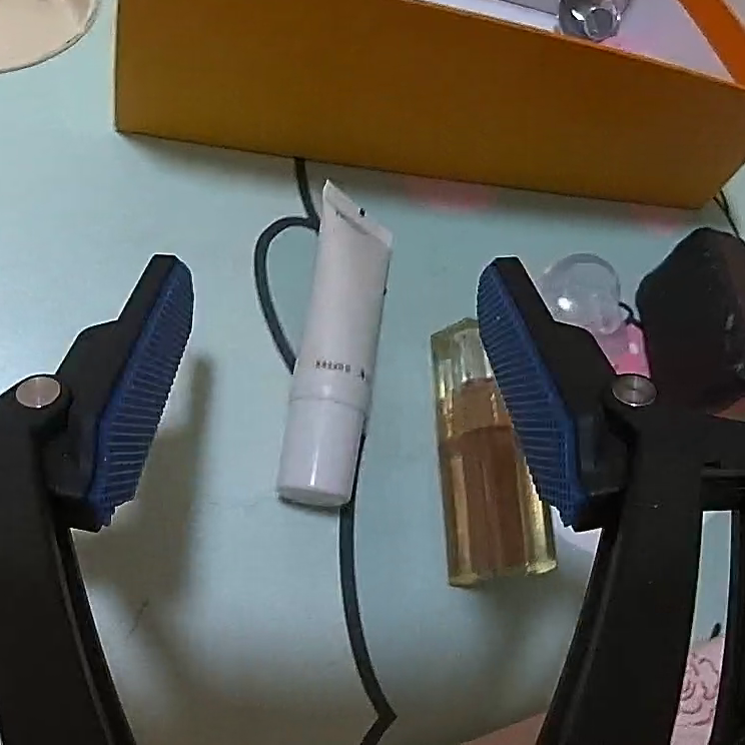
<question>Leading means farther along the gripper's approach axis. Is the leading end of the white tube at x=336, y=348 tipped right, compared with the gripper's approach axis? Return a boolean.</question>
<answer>true</answer>
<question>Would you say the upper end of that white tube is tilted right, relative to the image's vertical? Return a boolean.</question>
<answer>true</answer>
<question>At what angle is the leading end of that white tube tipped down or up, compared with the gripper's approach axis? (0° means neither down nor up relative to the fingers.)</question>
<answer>up by 27°</answer>
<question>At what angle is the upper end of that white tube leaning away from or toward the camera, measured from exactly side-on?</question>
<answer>away by 28°</answer>
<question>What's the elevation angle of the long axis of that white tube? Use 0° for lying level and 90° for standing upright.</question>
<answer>1°</answer>
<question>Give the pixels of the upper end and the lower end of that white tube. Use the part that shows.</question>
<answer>x=360, y=186 and x=310, y=508</answer>
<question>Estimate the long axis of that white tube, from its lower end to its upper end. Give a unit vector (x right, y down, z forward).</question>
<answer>(0.10, -0.91, 0.41)</answer>
